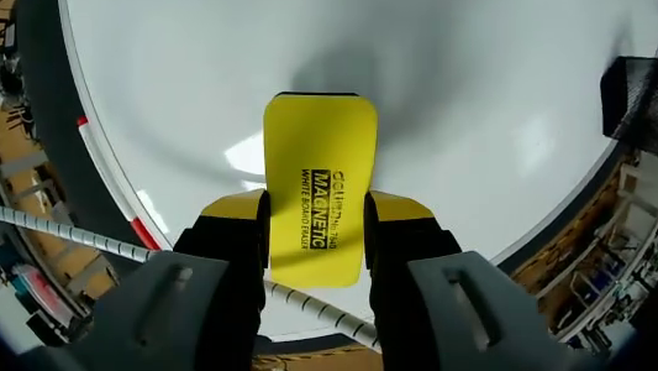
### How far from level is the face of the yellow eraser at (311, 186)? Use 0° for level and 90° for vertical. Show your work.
Normal (right, down, forward): x=0.02, y=0.41, z=-0.91
Up: x=0.00, y=0.46, z=-0.89
Result: 3°

